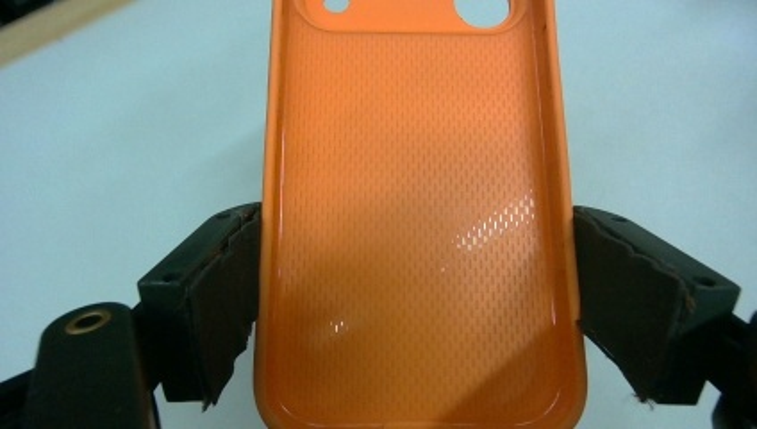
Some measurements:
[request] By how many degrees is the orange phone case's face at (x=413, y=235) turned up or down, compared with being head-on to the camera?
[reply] up by 8°
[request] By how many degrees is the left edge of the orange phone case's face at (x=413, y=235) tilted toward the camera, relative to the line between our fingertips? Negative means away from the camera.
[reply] 1
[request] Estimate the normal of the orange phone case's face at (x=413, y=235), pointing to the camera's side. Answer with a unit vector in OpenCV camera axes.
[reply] [0.02, -0.18, -0.98]
